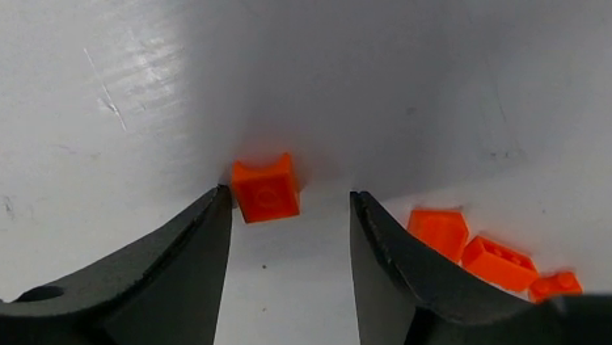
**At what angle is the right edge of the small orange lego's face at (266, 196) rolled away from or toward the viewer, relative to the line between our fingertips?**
3° away

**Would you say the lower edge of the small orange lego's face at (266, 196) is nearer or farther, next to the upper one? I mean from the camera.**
farther

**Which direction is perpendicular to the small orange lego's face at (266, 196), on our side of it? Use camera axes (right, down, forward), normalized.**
(0.04, 0.56, -0.83)

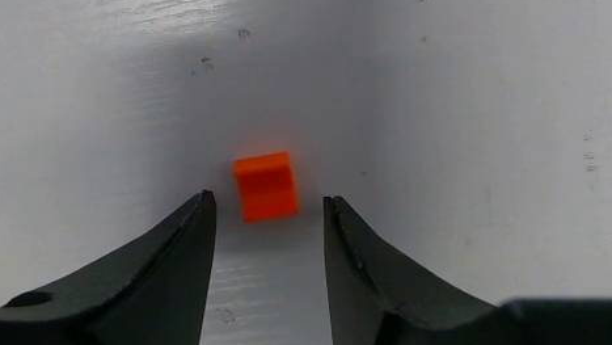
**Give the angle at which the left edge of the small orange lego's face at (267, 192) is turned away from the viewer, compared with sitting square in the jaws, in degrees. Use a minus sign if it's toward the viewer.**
-4

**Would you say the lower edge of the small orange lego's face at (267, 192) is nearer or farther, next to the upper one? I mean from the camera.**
farther

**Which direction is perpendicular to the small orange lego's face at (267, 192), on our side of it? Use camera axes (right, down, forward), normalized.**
(0.09, 0.34, -0.94)

